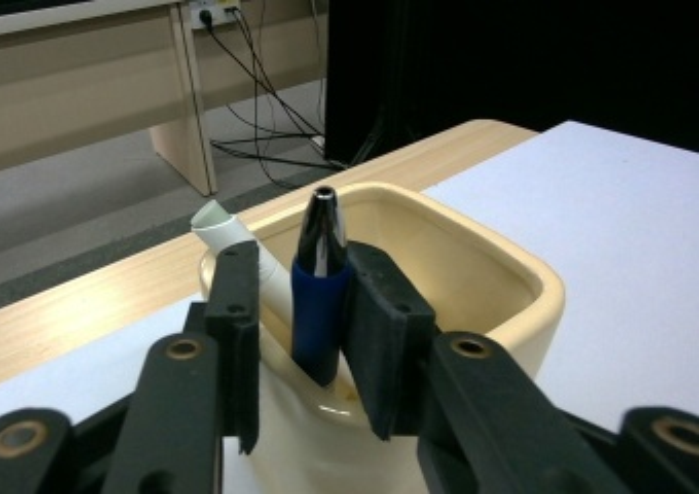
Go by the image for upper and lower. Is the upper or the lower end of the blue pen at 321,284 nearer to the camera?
upper
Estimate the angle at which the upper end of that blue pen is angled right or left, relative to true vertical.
7° right
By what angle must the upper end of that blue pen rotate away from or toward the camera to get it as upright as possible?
turn it 17° toward the camera
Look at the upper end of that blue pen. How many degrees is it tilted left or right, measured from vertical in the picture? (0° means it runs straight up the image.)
3° right
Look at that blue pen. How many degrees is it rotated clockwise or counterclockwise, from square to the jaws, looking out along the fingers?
0°
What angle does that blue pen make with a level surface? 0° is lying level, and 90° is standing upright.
72°
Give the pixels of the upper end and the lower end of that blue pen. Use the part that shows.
326,186 and 316,385
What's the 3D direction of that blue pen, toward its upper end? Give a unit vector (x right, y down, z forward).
(0.06, -0.94, -0.32)
